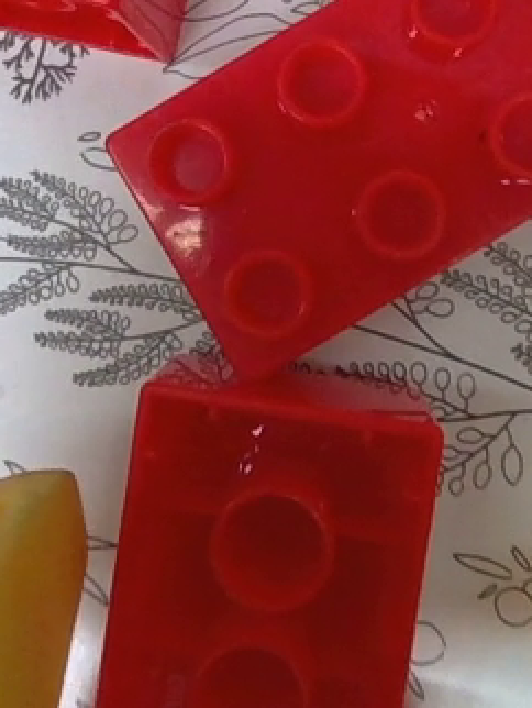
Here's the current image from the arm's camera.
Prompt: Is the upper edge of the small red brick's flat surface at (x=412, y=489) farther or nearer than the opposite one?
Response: Nearer.

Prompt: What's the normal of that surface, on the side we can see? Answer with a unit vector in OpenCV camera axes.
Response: [-0.07, 0.19, -0.98]

